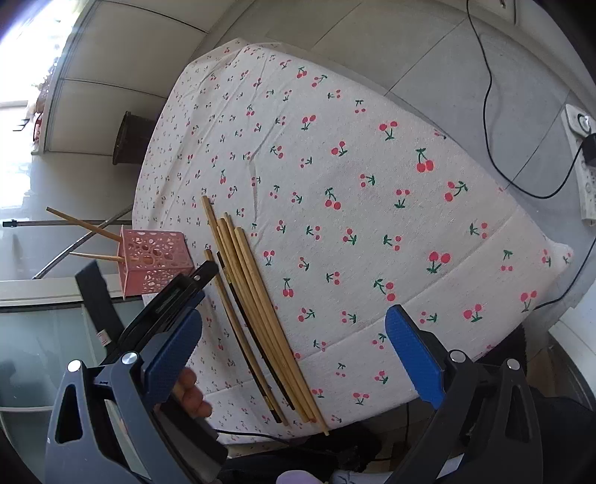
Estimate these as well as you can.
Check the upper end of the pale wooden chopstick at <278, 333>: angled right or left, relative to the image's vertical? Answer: Left
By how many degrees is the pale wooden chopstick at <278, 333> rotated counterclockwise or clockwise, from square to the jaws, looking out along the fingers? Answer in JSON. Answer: {"direction": "counterclockwise", "degrees": 26}
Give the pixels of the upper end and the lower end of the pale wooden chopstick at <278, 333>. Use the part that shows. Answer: <237, 227> and <327, 434>
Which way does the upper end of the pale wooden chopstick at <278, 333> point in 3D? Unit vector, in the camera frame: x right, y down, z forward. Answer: [-0.39, -0.88, 0.26]
